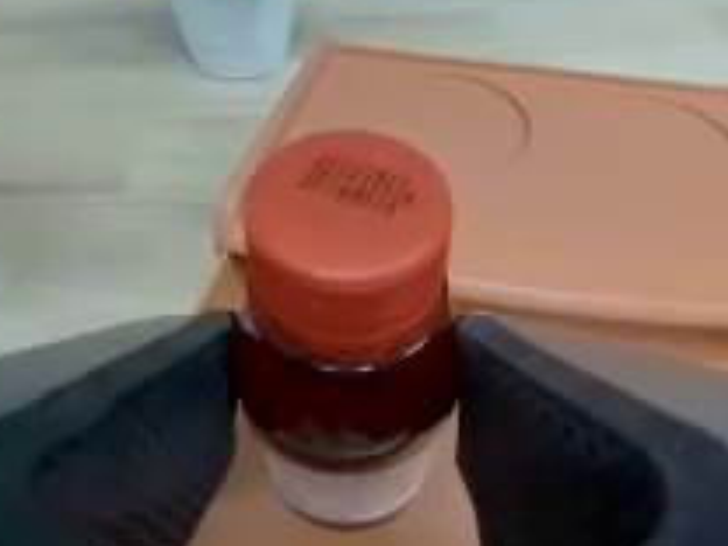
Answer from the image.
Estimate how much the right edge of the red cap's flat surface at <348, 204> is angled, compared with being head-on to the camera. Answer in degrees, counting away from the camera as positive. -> -2
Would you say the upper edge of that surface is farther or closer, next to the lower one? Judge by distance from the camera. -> Farther
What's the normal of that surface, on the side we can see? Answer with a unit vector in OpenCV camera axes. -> x=-0.01, y=-0.54, z=-0.84
